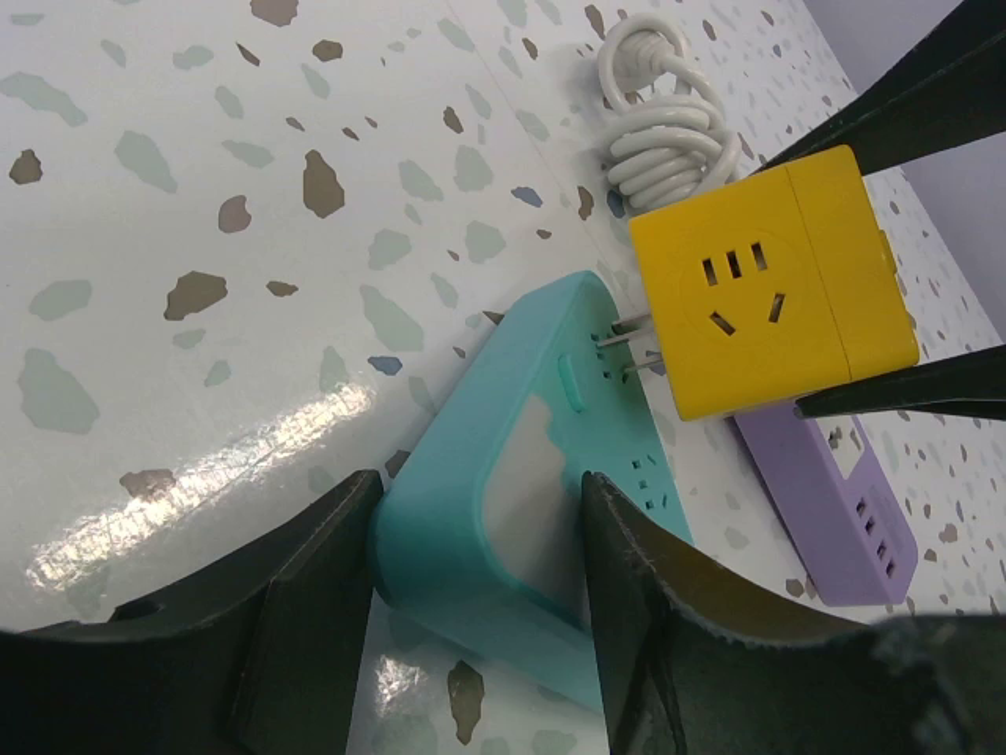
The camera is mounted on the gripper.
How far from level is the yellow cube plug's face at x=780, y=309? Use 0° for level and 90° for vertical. 60 degrees
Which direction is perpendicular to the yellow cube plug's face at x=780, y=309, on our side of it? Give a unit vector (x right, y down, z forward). [-0.39, -0.07, -0.92]
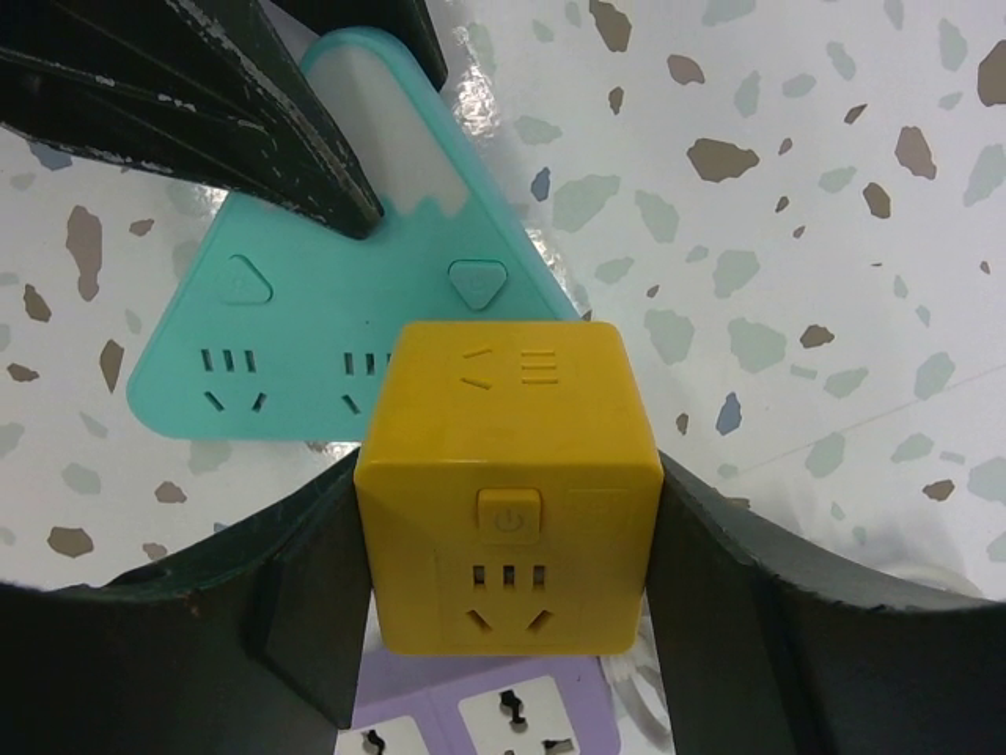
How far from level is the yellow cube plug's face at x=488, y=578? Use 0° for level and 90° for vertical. 18 degrees
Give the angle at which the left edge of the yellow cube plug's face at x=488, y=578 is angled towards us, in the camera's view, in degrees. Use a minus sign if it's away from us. -3
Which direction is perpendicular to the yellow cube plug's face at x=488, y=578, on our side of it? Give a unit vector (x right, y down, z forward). [-0.02, 0.46, -0.89]
